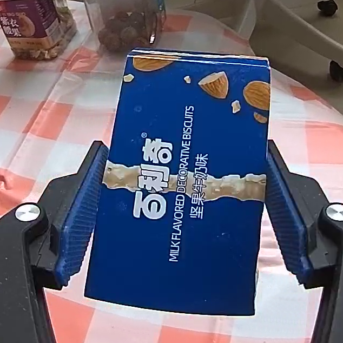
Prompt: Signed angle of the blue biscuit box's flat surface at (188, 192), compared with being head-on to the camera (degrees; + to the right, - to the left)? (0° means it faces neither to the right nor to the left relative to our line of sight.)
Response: -1

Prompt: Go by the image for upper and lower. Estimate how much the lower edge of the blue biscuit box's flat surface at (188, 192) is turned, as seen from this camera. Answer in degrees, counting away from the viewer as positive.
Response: -4

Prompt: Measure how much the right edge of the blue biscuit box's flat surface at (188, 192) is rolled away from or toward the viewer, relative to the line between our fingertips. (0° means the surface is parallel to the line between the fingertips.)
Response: 1 degree toward the viewer.

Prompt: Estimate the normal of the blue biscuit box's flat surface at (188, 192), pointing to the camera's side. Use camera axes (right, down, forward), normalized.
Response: x=-0.06, y=-0.14, z=-0.99

